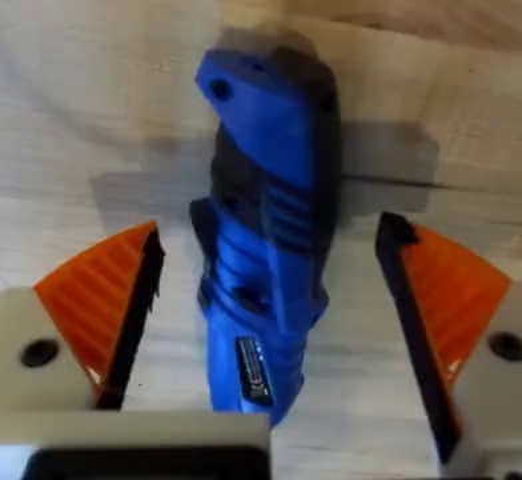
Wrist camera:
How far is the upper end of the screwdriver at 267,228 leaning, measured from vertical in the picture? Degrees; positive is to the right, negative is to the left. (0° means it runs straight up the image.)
5
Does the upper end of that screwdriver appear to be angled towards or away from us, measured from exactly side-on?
towards us
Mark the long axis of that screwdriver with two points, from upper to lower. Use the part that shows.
286,31 and 248,423
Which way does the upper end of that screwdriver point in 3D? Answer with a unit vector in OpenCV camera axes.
(0.08, -0.86, -0.50)
